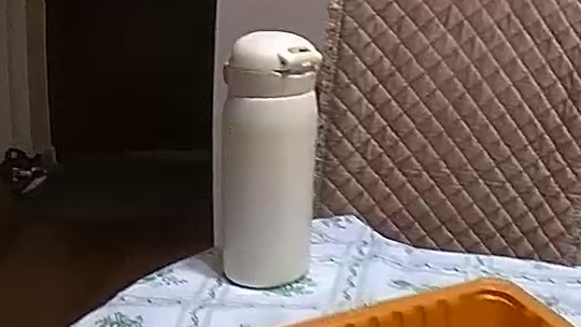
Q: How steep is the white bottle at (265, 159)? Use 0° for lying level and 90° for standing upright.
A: 88°
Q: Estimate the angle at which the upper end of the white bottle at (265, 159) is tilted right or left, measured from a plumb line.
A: Right by 2°
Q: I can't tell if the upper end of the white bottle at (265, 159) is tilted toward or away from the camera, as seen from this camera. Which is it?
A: Toward
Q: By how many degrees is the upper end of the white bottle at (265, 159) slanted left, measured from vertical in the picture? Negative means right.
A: -4
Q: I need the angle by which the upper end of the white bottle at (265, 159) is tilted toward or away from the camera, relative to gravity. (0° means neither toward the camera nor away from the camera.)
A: Toward by 1°
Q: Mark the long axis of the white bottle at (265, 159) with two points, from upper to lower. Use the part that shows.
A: (277, 31) and (258, 289)
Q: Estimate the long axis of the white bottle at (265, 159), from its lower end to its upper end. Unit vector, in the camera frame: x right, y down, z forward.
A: [0.05, -0.94, -0.34]
